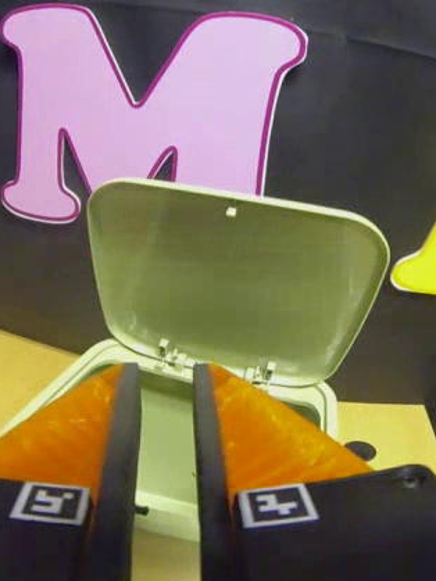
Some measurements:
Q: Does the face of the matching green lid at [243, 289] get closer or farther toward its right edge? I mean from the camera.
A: Closer.
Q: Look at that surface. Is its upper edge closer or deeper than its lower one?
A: Closer.
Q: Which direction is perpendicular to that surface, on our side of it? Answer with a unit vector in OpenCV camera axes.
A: (-0.23, 0.68, -0.69)
